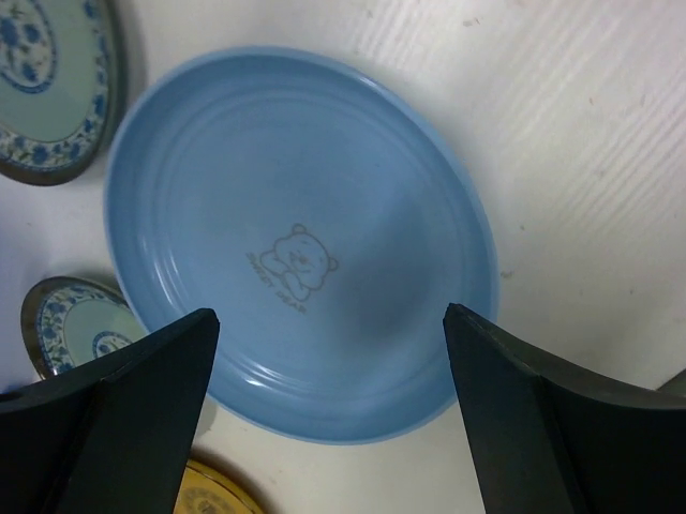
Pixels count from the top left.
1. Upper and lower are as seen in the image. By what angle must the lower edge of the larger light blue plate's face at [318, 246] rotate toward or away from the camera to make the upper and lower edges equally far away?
Turn it 22 degrees toward the camera.
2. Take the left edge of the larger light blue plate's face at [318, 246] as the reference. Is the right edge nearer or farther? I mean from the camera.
Nearer.
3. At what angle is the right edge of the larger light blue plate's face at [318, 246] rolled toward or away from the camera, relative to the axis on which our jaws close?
19 degrees toward.
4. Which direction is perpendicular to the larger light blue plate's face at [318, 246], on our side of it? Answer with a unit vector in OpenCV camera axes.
[-0.33, 0.37, -0.87]
